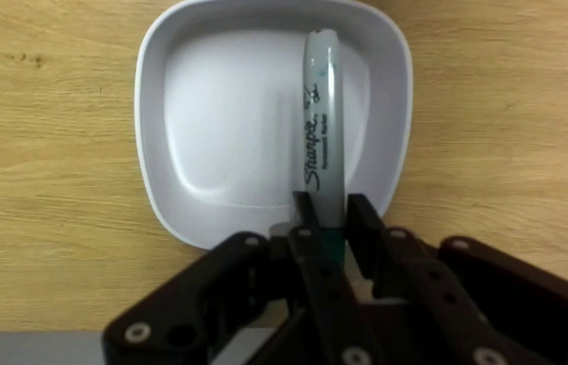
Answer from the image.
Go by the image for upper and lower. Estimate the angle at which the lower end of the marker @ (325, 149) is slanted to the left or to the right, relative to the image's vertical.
3 degrees right
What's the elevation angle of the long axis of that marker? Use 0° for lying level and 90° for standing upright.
23 degrees
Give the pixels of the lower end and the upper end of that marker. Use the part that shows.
(331, 264) and (319, 29)
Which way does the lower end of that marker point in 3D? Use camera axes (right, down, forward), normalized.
[0.05, 1.00, 0.00]
